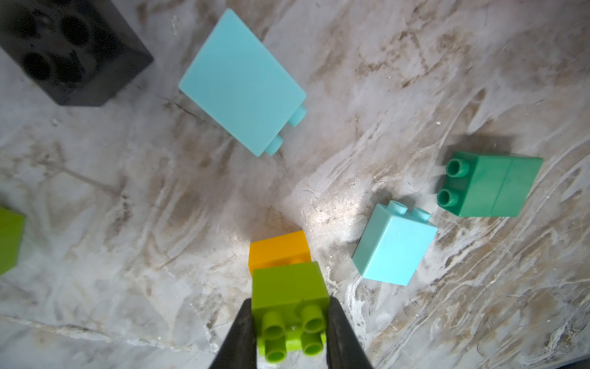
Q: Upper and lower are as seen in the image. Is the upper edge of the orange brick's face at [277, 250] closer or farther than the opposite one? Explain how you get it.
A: Normal (right, down, forward): [-0.17, -0.89, -0.42]
Result: farther
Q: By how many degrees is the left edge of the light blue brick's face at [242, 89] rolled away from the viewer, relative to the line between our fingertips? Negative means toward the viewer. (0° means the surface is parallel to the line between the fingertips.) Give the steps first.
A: Normal (right, down, forward): [0.13, 0.33, -0.94]
Line between the fingertips: [1.00, 0.00, 0.02]
Result: -7
